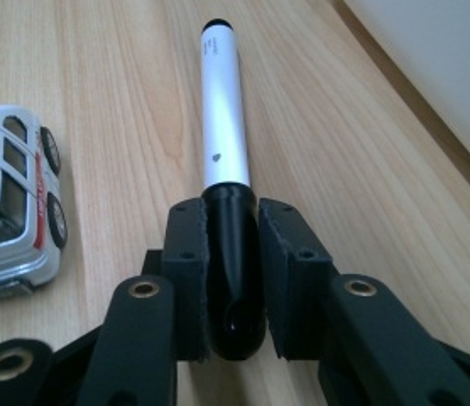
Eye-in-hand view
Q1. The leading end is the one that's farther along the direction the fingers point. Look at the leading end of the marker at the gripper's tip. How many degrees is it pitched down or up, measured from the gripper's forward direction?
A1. up by 44°

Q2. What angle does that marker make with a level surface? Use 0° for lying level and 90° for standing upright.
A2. 3°

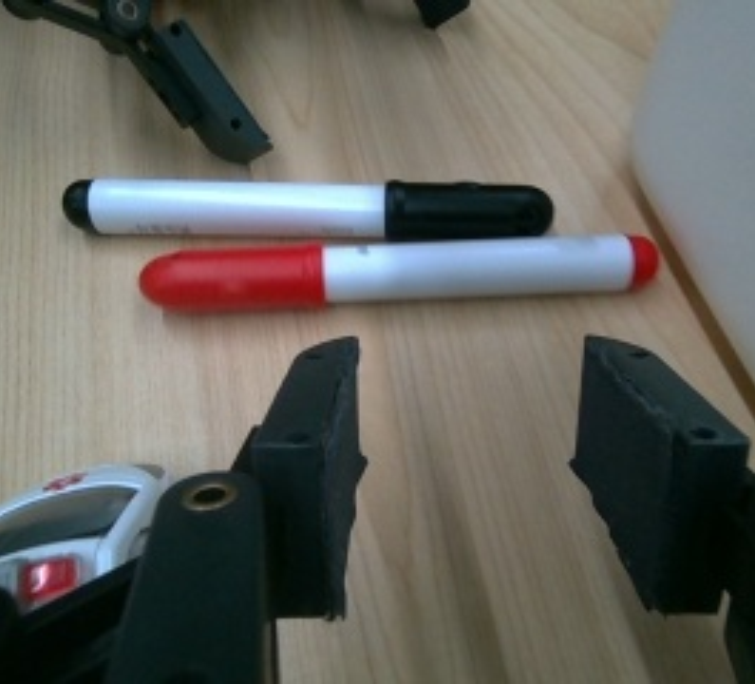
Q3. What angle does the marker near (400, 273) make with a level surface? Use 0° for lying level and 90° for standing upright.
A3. 0°

